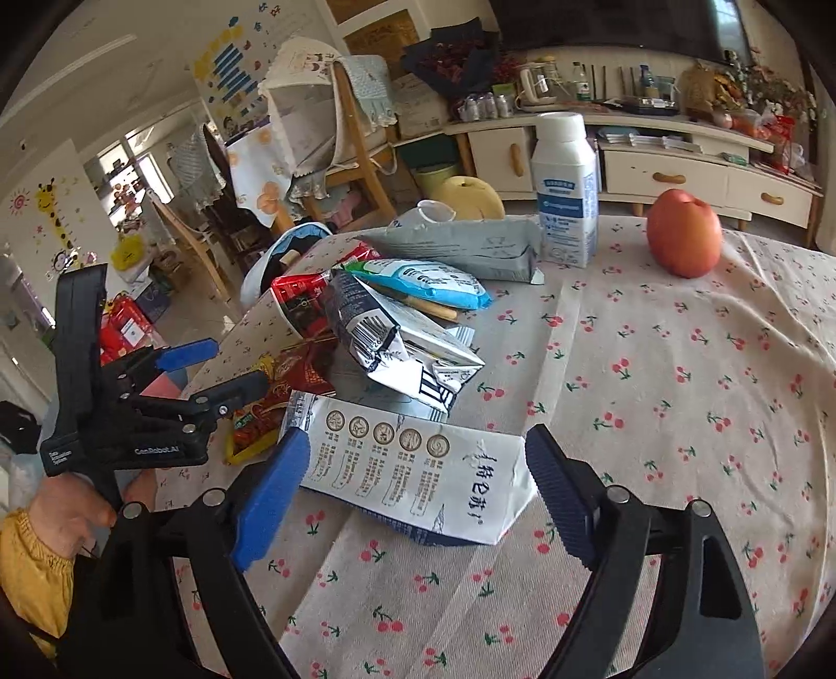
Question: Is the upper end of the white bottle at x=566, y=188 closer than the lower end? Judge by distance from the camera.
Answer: Yes

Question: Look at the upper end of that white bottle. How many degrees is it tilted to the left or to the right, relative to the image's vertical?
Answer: 5° left

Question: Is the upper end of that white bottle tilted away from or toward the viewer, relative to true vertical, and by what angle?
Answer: 5° away

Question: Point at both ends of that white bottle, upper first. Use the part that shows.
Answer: x=556, y=112 and x=570, y=266

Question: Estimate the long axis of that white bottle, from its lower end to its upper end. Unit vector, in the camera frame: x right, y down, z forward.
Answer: [-0.26, -0.74, -0.62]

